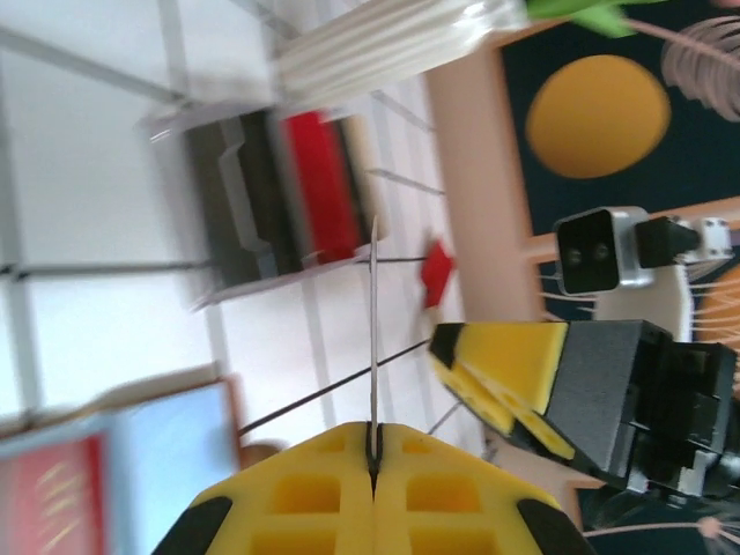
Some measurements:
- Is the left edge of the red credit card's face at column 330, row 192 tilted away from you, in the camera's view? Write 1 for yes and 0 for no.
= 0
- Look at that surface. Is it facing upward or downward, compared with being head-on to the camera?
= up
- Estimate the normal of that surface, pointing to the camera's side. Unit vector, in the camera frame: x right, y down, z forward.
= [0.71, -0.07, -0.70]
